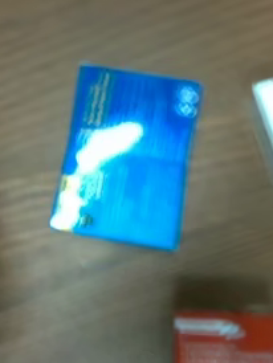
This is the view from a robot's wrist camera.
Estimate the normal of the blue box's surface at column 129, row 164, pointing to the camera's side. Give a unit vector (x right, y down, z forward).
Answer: x=0.00, y=-0.10, z=-1.00
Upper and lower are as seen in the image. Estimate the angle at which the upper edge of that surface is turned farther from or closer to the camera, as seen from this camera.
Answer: 8 degrees farther
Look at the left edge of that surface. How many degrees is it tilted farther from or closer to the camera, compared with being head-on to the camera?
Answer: 1 degree farther
